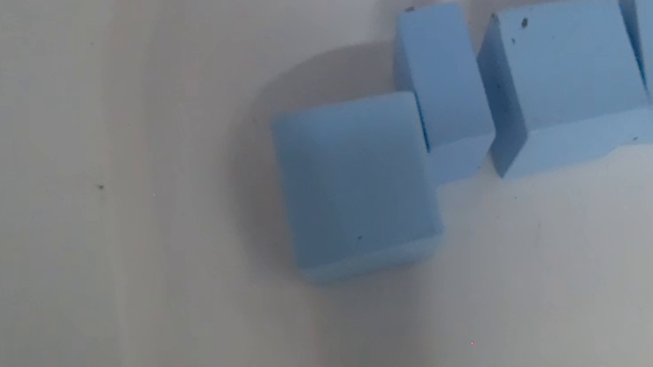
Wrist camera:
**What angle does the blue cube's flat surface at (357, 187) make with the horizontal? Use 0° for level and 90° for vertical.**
2°

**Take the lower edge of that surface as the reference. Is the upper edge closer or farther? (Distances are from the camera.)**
farther

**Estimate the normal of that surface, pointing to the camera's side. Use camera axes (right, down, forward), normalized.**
[-0.07, -0.24, -0.97]

